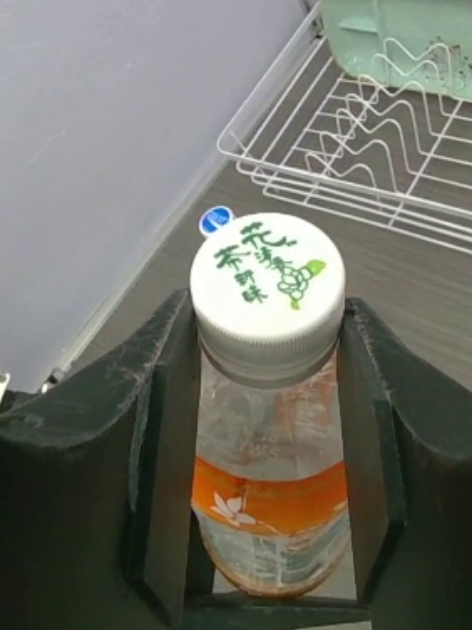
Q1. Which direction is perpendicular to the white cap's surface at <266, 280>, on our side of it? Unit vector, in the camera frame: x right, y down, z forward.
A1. [-0.09, -0.40, -0.91]

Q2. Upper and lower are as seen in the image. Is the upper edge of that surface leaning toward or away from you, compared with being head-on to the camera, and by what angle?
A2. away by 27°

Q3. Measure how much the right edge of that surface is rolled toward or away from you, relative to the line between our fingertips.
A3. toward by 1°

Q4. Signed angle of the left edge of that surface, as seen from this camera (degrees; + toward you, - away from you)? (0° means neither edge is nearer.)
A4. -3

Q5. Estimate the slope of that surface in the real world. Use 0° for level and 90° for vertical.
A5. 20°

